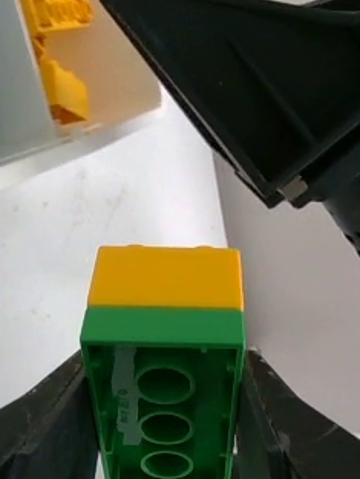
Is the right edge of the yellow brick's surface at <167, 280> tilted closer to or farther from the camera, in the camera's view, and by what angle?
1° closer
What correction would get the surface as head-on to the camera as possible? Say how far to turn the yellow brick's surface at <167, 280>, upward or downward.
turn it 46° down
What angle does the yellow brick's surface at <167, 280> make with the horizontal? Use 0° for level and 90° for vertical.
70°
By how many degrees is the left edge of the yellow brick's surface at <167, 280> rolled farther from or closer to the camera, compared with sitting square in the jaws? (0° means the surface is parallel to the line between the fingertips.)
2° closer
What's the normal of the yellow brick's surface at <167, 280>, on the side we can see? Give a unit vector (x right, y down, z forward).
x=0.00, y=-0.76, z=-0.65
